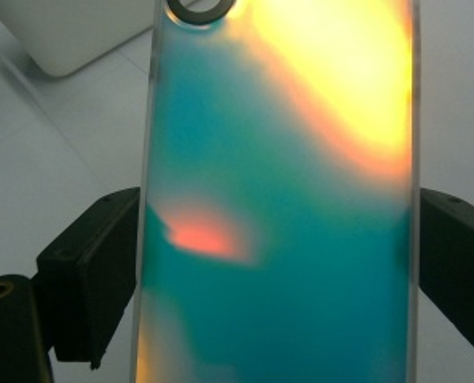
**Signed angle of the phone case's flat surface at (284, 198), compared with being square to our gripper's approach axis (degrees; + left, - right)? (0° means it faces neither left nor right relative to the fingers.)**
1

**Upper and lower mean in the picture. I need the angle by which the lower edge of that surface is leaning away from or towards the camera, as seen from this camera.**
3° towards

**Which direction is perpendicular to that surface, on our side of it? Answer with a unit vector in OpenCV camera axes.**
x=-0.02, y=-0.07, z=-1.00

